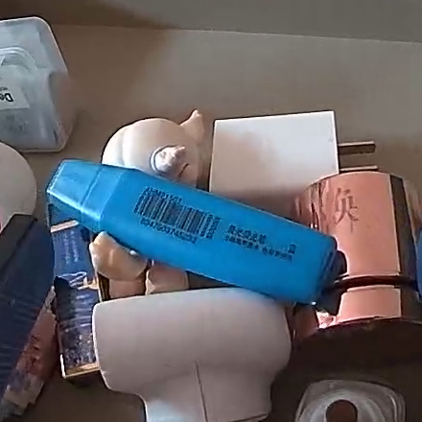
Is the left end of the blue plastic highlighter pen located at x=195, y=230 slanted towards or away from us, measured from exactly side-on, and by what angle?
Away by 28 degrees

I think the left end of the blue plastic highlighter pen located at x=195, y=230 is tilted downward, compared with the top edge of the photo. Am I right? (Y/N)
N

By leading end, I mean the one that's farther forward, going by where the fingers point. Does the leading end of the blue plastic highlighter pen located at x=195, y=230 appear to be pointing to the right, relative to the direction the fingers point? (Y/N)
N

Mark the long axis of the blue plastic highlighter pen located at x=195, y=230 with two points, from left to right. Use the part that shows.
x=51, y=175 and x=341, y=277

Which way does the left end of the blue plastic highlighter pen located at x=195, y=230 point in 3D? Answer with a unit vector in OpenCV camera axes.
[-0.86, -0.28, 0.43]

